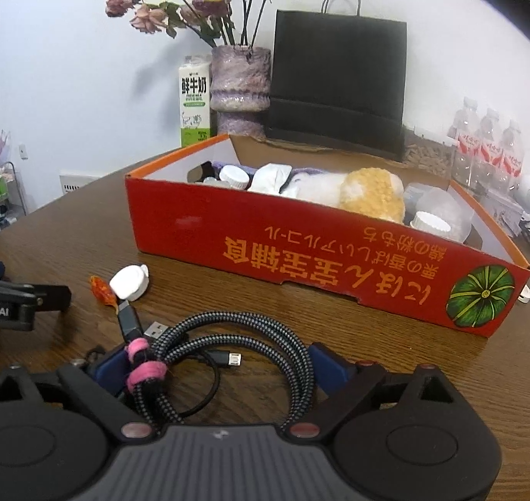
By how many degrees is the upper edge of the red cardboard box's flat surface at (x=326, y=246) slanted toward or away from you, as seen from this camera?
Toward by 31°.

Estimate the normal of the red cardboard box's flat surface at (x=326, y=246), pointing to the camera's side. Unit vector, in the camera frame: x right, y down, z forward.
x=-0.27, y=0.53, z=-0.80

